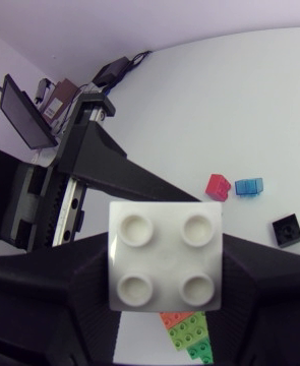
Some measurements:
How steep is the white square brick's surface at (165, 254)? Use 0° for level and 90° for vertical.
47°
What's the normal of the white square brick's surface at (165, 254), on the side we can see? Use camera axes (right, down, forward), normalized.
[-0.04, -0.12, -0.99]
